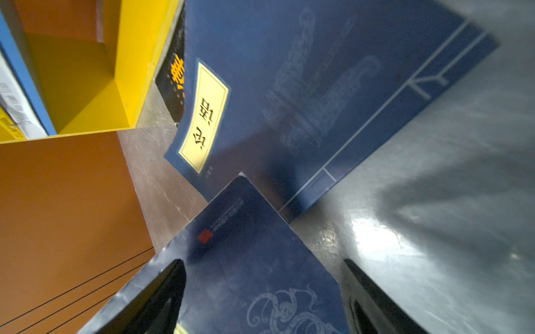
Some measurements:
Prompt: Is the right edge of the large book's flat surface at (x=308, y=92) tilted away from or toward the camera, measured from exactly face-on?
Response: Toward

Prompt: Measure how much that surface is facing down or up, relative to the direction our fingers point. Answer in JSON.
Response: {"direction": "down", "degrees": 2}

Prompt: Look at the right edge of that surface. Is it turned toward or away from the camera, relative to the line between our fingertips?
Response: Toward

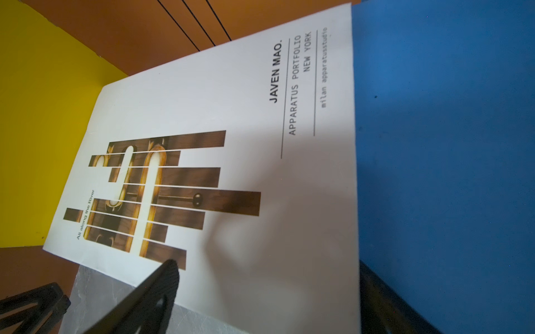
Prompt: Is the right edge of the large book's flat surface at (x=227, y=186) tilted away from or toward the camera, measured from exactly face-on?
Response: Toward

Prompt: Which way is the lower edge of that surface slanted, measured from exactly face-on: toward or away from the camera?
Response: Toward

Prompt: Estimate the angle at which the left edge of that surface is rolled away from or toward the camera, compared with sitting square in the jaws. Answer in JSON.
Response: {"direction": "away", "degrees": 24}

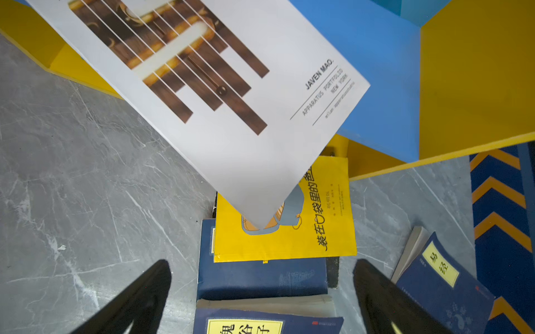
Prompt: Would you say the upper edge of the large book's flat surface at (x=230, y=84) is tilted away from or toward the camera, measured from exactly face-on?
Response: Away

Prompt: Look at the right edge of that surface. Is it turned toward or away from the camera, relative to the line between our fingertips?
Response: Away

